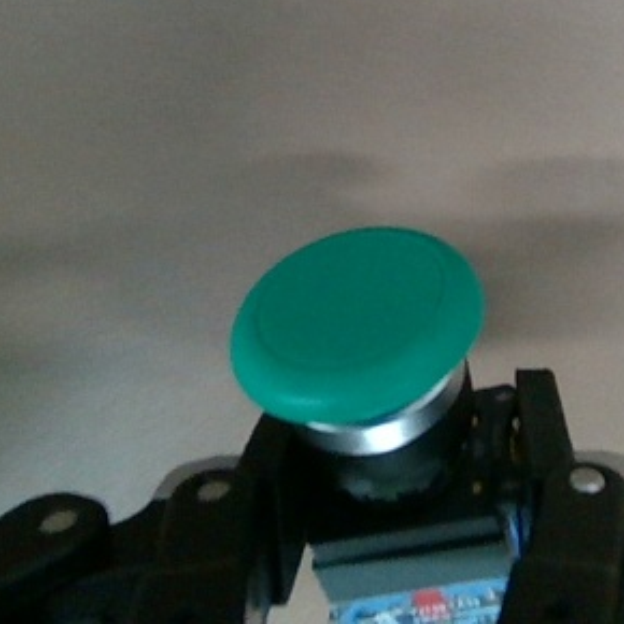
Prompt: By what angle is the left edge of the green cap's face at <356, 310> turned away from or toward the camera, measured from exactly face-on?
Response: 14 degrees away

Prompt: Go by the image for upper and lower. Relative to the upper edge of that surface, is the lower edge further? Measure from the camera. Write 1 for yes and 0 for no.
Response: 0

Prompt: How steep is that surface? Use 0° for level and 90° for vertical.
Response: 82 degrees

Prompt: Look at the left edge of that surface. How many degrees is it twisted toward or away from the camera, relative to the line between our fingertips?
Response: 5 degrees away

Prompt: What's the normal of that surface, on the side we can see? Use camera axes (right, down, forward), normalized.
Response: (-0.21, -0.67, -0.71)

